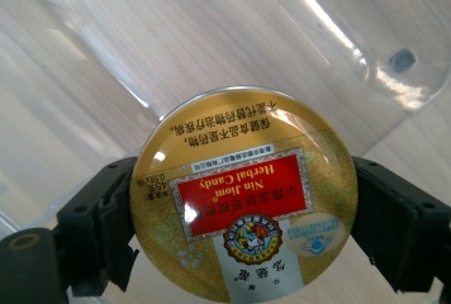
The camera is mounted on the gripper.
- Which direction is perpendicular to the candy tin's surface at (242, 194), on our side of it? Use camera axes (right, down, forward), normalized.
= (0.03, 0.15, -0.99)
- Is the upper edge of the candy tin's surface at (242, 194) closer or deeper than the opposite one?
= closer
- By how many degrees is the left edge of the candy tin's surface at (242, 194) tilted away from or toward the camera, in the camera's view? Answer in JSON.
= {"direction": "toward", "degrees": 6}
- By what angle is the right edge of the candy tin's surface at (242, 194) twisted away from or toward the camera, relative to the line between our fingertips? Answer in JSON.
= {"direction": "none", "degrees": 0}
